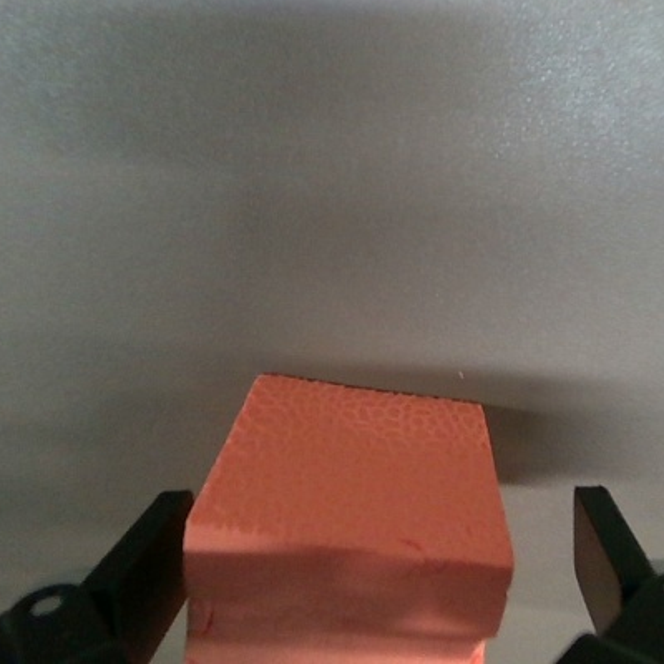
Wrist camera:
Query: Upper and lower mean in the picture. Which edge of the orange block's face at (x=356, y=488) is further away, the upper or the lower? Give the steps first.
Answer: Normal (right, down, forward): [0.08, -0.88, -0.47]
Result: upper
